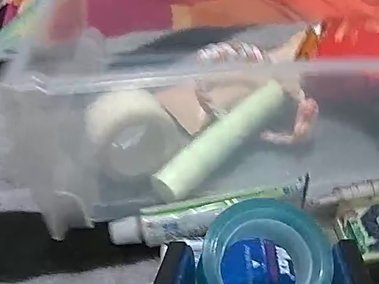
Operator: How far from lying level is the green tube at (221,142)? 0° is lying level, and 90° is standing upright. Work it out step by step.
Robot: Ends: right (283,87); left (159,197)
Axis, left to right (right, down, forward): [0.65, -0.61, -0.45]
Up: [-0.01, -0.75, -0.66]
Result: 49 degrees
